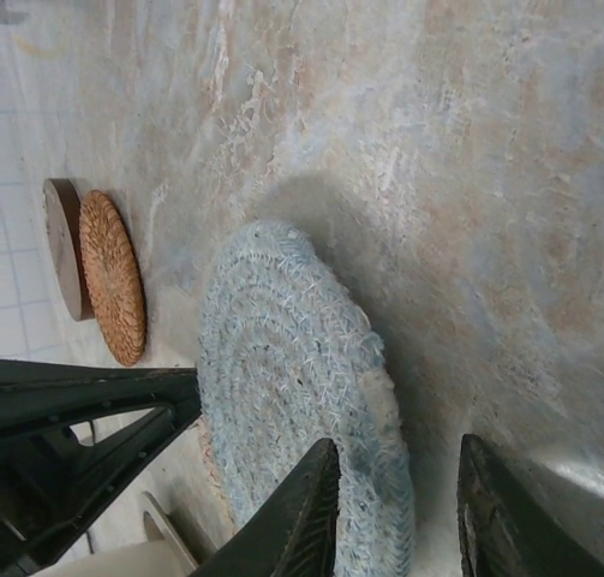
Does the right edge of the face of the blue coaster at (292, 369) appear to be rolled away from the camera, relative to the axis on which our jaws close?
No
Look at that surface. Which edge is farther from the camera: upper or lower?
Lower
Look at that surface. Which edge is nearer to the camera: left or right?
Right
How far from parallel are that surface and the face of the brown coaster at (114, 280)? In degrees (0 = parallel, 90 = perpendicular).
6 degrees
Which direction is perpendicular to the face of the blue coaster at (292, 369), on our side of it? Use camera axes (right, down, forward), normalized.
[-0.86, 0.08, -0.51]
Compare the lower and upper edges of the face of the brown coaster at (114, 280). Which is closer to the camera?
Upper
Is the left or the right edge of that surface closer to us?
Right
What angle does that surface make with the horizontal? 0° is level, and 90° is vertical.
1 degree
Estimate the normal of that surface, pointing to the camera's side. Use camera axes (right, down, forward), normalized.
[-0.83, 0.18, -0.53]
